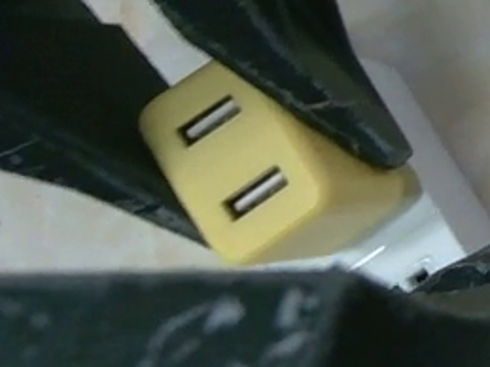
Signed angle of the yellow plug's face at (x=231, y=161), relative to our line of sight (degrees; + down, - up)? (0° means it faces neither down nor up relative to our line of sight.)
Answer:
-3
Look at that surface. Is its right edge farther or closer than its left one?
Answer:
closer
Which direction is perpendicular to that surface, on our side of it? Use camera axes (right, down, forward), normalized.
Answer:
x=-0.53, y=-0.03, z=-0.85
